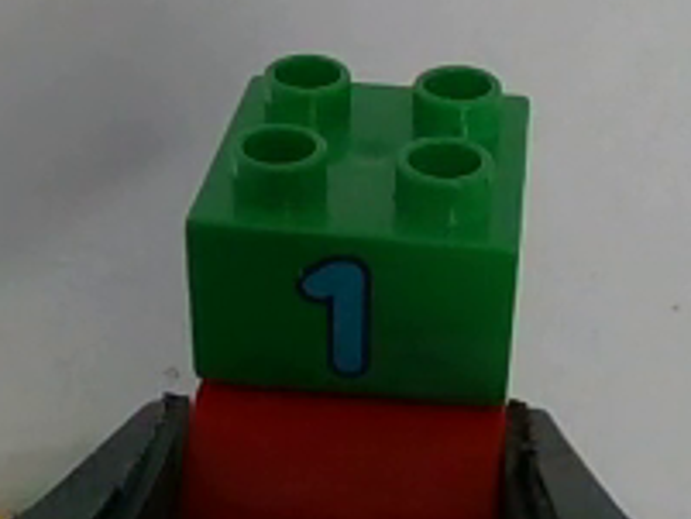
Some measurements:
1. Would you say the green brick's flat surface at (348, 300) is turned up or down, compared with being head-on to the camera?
Down.
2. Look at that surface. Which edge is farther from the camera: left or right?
The left edge.
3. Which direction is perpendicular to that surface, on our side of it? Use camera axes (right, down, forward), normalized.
x=-0.16, y=0.54, z=-0.83
